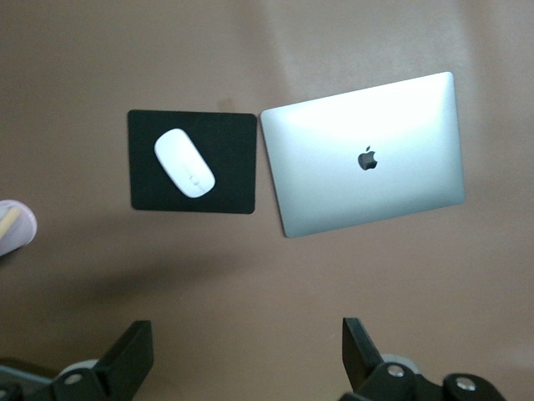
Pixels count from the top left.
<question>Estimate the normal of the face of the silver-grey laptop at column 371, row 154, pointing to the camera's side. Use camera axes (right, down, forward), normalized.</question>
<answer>x=0.00, y=0.18, z=-0.98</answer>
